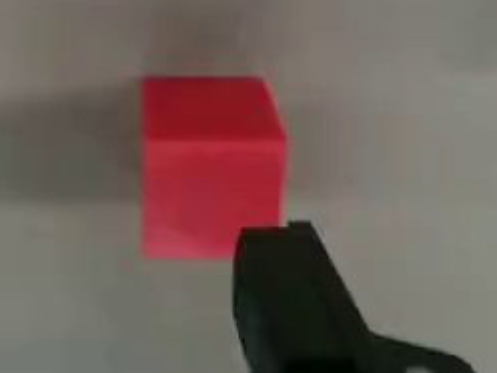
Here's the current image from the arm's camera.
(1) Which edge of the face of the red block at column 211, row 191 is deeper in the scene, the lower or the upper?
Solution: Lower
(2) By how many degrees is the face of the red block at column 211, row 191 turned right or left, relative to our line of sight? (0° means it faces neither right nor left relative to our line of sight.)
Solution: Right by 7 deg
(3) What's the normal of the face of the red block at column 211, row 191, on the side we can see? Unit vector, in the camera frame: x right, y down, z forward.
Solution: x=0.14, y=0.52, z=-0.84
